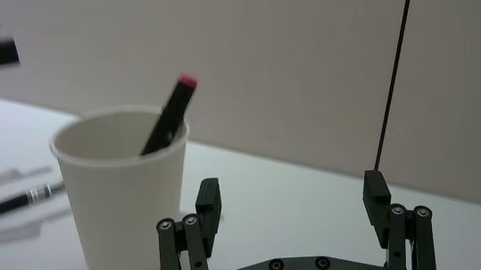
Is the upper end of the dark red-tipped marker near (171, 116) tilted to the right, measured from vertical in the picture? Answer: Yes
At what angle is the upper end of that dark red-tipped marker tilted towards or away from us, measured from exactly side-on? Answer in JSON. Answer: {"direction": "towards", "degrees": 10}
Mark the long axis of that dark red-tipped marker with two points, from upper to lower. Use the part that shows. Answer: (191, 76) and (150, 158)
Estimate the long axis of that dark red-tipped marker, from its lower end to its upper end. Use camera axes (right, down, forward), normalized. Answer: (0.44, -0.89, -0.13)
